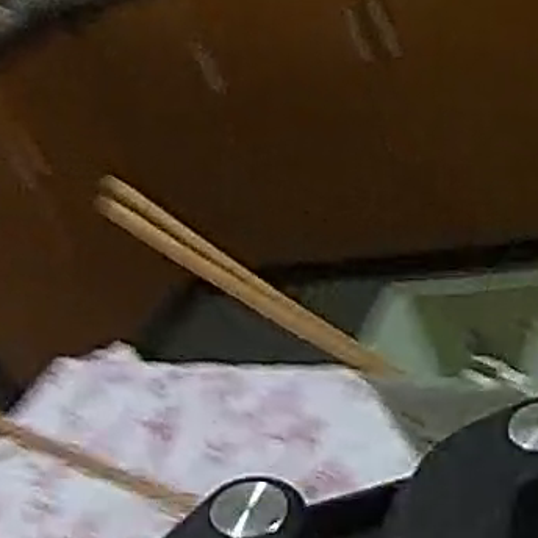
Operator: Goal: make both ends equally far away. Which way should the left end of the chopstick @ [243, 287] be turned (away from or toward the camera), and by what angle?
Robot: Turn it away from the camera by 19°
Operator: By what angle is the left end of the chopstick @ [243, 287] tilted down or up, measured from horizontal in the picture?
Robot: Up by 33°
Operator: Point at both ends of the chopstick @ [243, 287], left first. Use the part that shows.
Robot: [98, 186] and [396, 378]
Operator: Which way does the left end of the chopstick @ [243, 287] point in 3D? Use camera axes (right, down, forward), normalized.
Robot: x=-0.80, y=-0.50, z=-0.33
